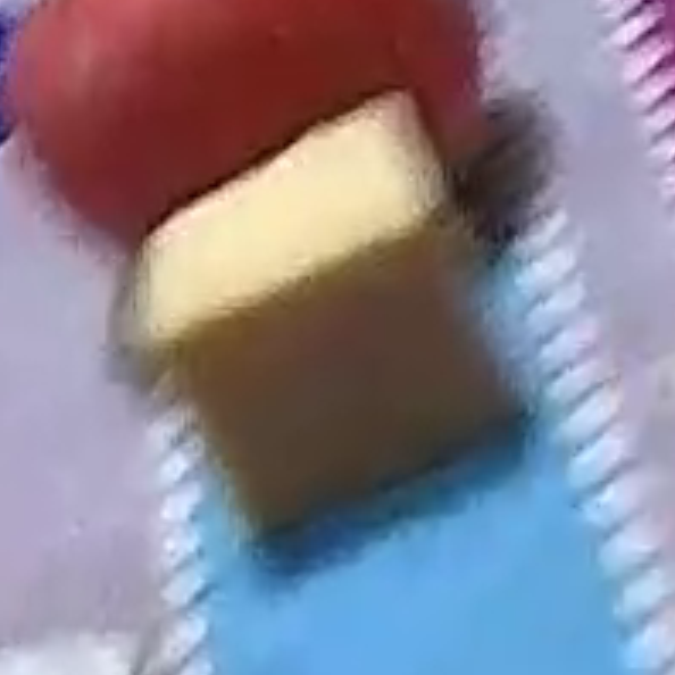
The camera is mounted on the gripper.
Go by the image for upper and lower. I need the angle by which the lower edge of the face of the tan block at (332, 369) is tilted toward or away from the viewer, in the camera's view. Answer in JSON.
{"direction": "away", "degrees": 35}
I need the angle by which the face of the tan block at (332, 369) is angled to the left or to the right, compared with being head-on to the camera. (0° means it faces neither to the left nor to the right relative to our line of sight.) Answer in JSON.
{"direction": "right", "degrees": 7}
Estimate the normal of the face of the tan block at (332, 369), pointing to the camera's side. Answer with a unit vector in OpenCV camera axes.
(0.10, 0.56, -0.83)
